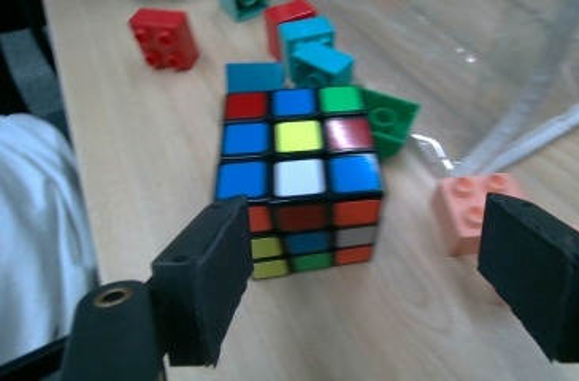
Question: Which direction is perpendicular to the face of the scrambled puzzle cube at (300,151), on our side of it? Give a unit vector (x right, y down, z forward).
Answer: [-0.10, -0.59, -0.80]

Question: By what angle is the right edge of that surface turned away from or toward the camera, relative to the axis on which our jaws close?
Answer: 0 degrees.

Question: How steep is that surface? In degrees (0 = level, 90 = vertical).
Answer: 1 degree.

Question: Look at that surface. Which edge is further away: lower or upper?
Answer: Upper.

